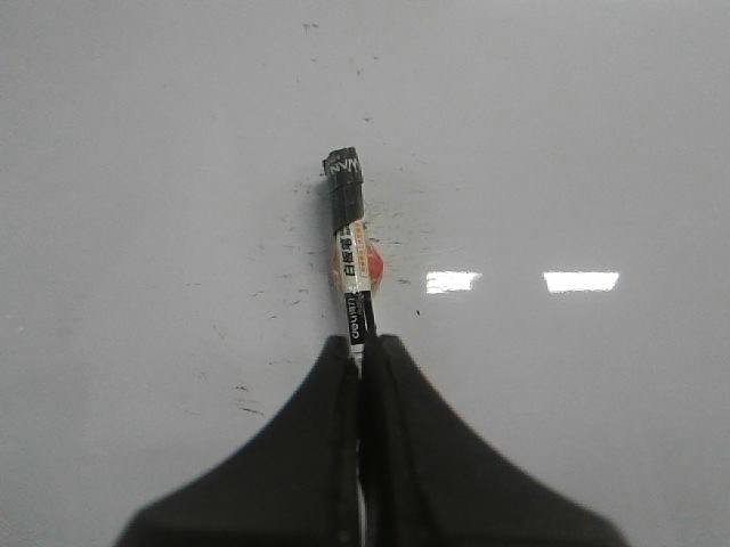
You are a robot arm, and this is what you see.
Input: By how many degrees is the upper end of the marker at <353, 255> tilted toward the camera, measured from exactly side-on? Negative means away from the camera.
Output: -6
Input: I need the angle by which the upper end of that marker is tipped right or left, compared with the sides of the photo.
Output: 6° left.
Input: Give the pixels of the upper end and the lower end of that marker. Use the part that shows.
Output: <341, 148> and <364, 363>
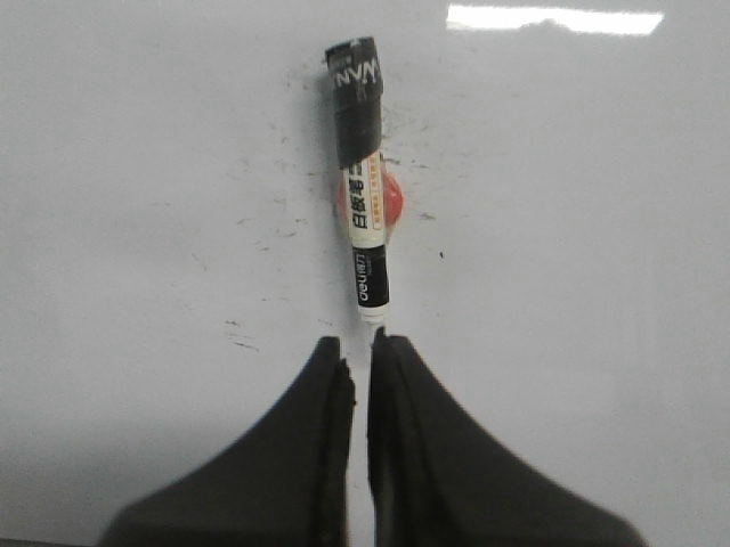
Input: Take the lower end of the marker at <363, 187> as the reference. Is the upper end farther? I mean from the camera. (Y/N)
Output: N
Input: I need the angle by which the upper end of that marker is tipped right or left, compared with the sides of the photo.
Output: 4° left.
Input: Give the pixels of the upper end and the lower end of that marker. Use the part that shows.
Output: <351, 38> and <374, 326>
